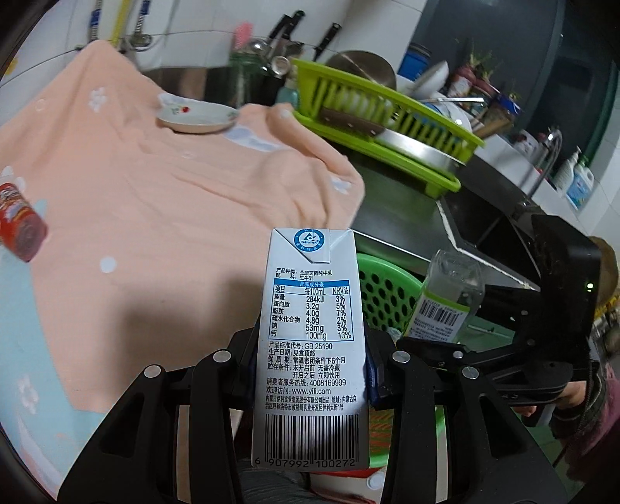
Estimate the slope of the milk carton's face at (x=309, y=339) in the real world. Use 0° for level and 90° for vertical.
17°.
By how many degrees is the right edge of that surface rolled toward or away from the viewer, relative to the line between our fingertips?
0°.
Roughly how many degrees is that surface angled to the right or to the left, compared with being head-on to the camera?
Right by 1°.
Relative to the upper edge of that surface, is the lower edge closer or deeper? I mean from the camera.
Closer.
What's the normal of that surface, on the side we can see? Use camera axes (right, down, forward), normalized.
x=0.01, y=-0.59, z=-0.81
